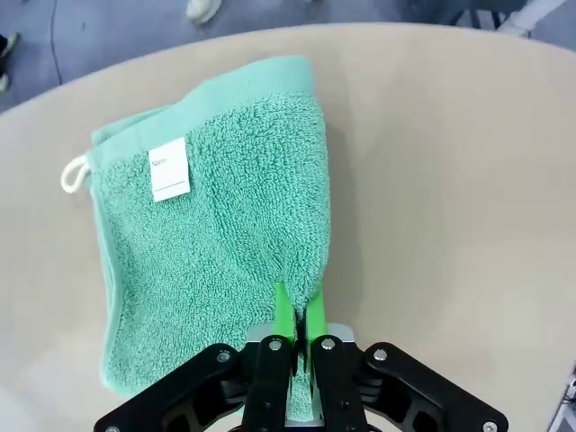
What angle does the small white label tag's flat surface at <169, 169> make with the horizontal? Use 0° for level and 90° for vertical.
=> 13 deg
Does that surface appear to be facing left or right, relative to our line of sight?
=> left
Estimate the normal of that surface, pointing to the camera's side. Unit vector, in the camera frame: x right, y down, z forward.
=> [-0.34, -0.01, -0.94]
